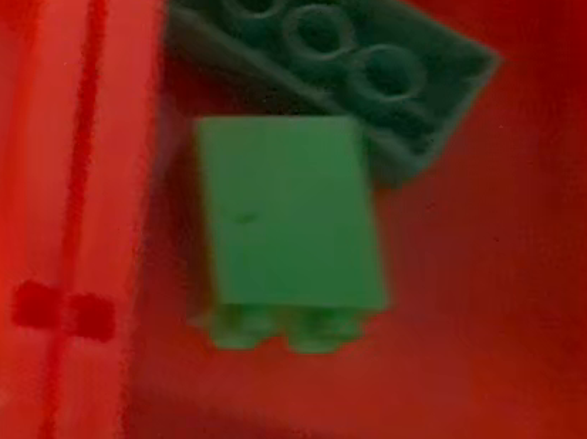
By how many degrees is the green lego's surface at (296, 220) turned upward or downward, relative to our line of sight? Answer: up by 15 degrees
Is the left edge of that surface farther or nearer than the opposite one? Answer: nearer
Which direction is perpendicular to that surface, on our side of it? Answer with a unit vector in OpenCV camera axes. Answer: (0.22, -0.26, -0.94)
